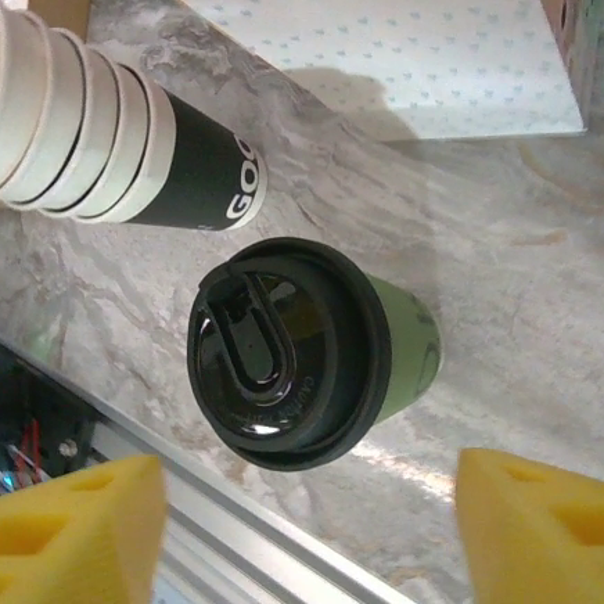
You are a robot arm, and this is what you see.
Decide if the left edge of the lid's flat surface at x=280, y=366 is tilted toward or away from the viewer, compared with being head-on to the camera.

Away from the viewer.

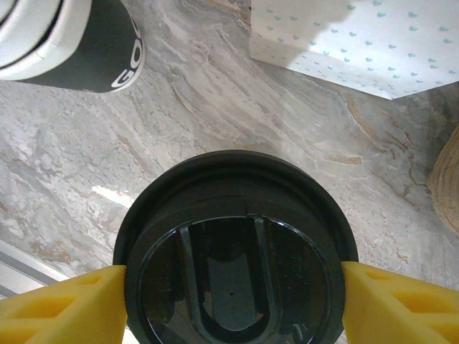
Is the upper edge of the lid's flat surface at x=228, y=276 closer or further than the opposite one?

Closer.

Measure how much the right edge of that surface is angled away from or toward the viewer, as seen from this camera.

3 degrees toward the viewer.

